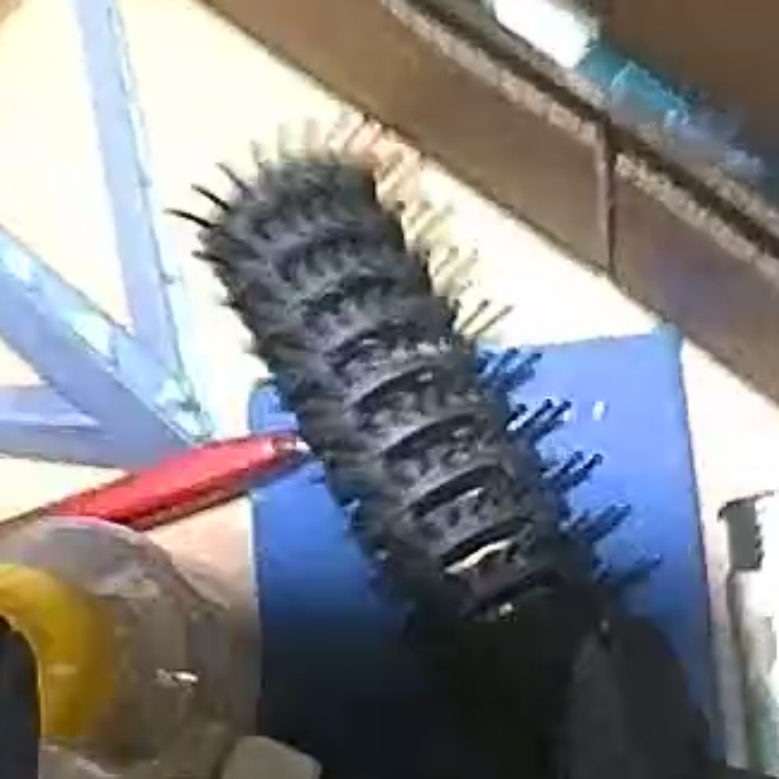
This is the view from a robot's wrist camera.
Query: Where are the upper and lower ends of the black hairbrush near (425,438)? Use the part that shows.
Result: (263,159) and (585,717)
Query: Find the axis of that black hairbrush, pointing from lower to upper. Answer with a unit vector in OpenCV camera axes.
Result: [-0.48, -0.83, 0.30]
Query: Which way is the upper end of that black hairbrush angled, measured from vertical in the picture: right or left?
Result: Left
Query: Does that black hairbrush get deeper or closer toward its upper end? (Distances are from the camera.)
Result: Deeper
